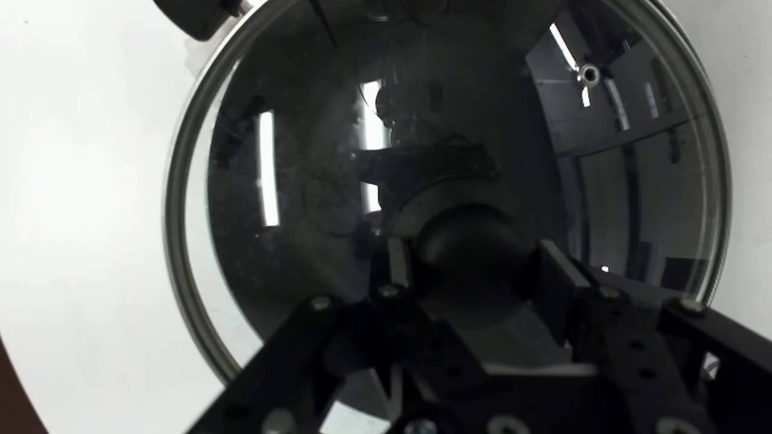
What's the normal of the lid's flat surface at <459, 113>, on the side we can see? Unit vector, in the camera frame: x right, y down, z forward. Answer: (0.04, 0.17, -0.98)
